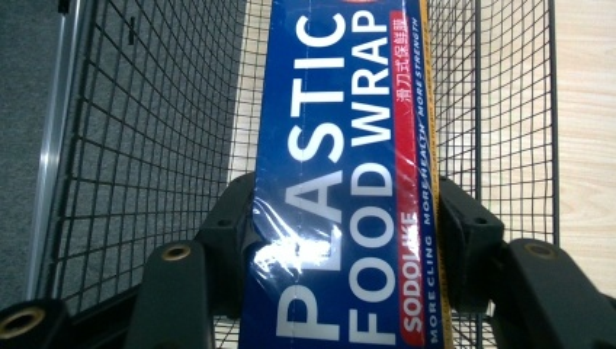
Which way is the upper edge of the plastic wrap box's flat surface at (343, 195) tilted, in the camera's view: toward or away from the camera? away from the camera
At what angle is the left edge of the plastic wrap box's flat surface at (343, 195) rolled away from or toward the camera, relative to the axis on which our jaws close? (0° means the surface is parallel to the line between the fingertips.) away from the camera by 6°
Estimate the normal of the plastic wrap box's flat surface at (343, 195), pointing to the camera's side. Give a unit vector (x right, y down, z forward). [-0.10, -0.30, -0.95]
